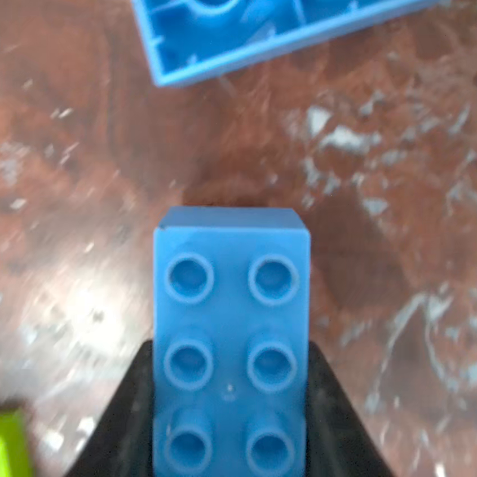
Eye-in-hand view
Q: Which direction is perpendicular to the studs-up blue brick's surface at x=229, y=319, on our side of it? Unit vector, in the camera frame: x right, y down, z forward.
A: (0.01, 0.24, -0.97)
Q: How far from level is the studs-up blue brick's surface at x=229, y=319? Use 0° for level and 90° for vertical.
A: 4 deg
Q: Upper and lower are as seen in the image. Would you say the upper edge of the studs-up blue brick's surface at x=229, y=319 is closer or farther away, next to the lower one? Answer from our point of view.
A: closer
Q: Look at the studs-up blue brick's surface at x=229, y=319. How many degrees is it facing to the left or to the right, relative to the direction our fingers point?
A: to the left by 1 deg
